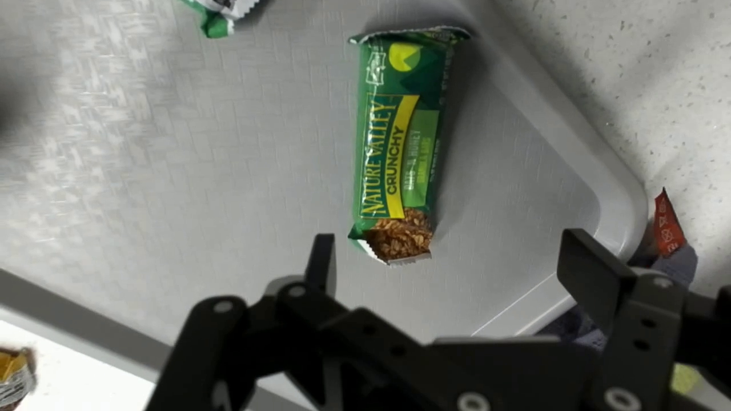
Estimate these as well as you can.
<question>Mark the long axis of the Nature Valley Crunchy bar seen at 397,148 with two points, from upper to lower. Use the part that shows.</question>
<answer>404,24 and 389,264</answer>
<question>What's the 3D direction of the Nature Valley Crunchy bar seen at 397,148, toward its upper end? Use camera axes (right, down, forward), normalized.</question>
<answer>(0.02, -0.87, -0.50)</answer>
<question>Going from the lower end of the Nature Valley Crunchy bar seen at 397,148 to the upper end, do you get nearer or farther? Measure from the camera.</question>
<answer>nearer</answer>
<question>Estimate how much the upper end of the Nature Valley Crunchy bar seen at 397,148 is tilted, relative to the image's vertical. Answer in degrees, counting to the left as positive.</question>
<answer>-4</answer>
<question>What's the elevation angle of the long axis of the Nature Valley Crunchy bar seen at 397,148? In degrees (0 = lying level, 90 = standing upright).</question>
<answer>0 deg</answer>
